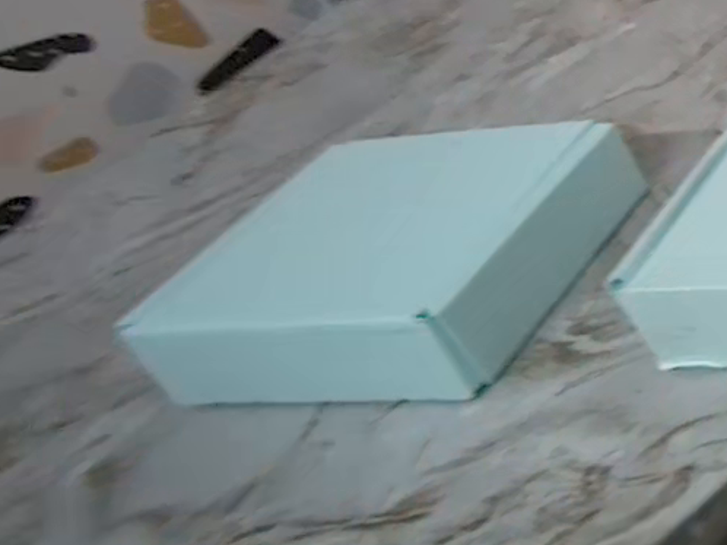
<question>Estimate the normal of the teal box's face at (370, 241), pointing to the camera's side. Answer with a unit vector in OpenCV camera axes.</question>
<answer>[-0.55, -0.70, -0.46]</answer>
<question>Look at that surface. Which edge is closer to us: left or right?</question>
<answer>right</answer>
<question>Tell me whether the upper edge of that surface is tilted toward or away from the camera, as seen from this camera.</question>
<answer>away</answer>
